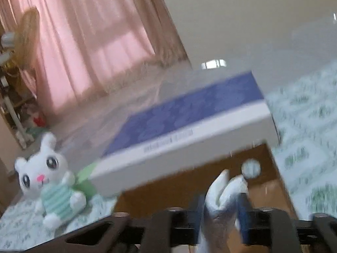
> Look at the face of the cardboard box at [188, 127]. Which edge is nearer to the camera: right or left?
the right edge
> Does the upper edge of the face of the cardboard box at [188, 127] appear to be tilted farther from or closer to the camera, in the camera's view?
farther from the camera
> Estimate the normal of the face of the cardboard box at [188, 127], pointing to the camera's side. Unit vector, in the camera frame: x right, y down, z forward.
x=-0.45, y=-0.82, z=-0.34
